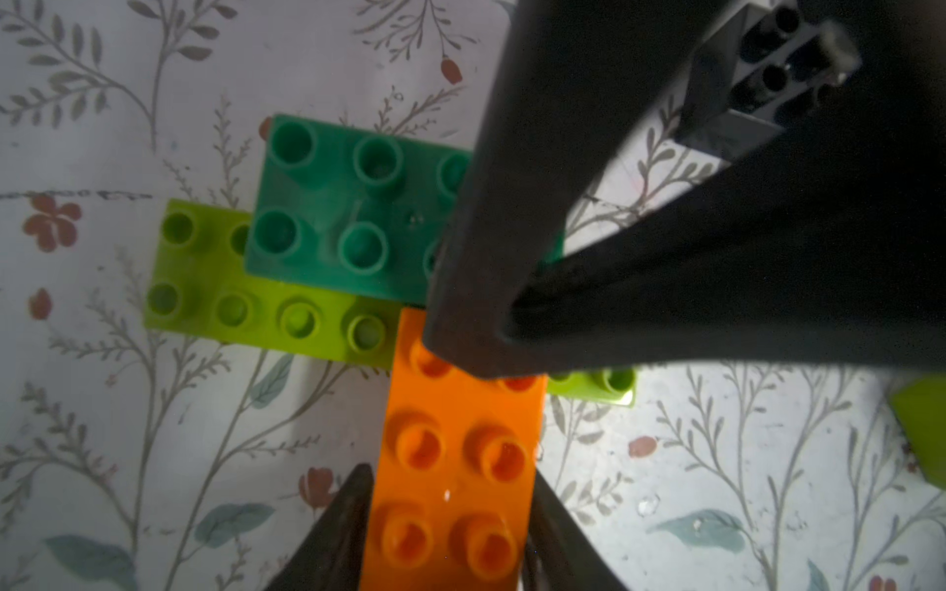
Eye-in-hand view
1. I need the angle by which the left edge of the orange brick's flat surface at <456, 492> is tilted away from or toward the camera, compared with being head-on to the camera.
Toward the camera by 2 degrees
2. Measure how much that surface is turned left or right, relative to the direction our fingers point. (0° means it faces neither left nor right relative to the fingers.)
Right by 1 degree
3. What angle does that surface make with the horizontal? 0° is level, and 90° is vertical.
3 degrees
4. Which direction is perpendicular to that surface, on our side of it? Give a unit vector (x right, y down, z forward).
(0.07, -0.06, -1.00)
